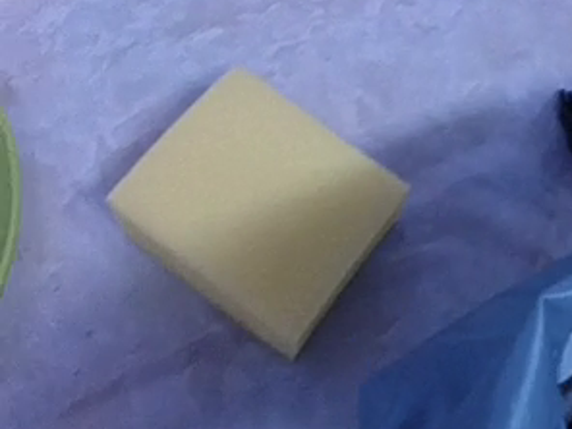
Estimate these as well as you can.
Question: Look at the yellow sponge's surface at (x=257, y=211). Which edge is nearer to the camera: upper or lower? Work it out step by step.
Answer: Normal (right, down, forward): (0.03, -0.42, -0.91)
Result: the lower edge

